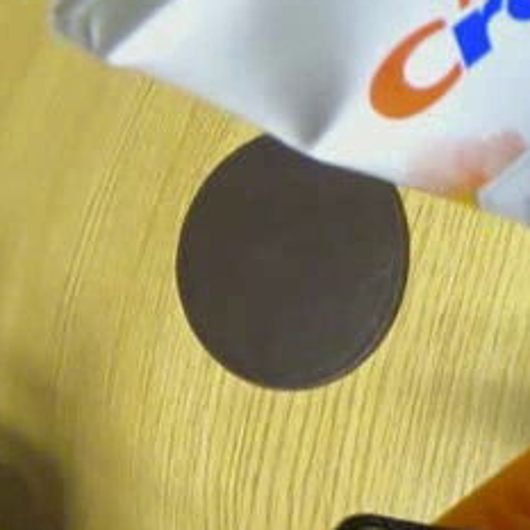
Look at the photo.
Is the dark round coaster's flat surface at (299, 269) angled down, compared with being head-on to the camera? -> Nope.
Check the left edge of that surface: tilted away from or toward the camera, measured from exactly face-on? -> Away from the camera.
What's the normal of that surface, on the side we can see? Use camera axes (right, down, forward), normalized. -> (-0.63, -0.18, -0.75)
